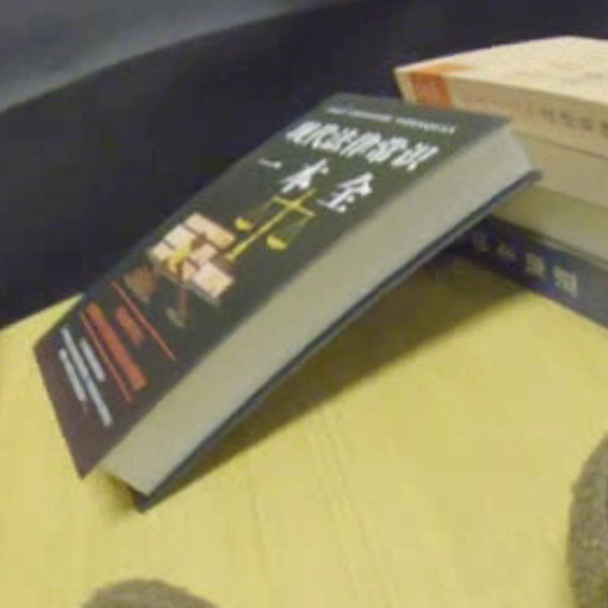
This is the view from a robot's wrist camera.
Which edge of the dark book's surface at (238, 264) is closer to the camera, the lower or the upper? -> The lower edge
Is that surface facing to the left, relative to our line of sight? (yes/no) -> Yes
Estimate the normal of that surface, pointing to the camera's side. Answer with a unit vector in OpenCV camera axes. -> (-0.56, -0.61, -0.55)
